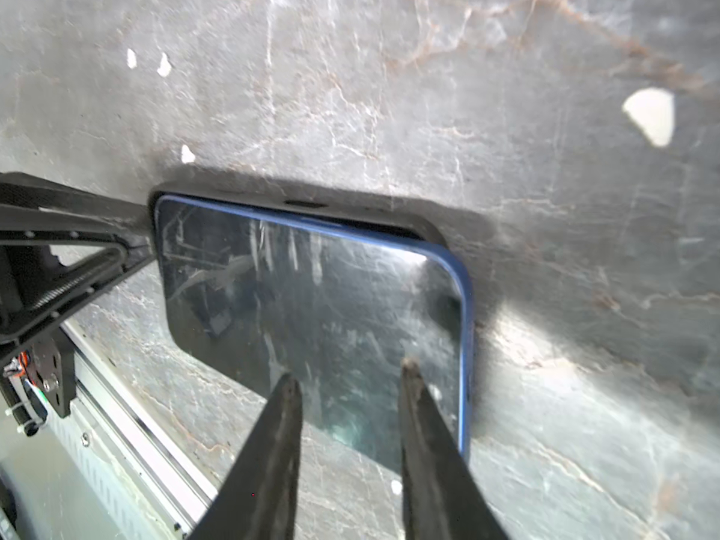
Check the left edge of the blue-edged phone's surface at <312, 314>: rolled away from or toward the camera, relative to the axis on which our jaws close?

Away.

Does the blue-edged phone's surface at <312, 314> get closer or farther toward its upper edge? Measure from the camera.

Closer.

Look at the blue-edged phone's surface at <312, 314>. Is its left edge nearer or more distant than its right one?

More distant.

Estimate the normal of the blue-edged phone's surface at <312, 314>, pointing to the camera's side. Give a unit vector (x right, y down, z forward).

x=-0.53, y=0.38, z=-0.76

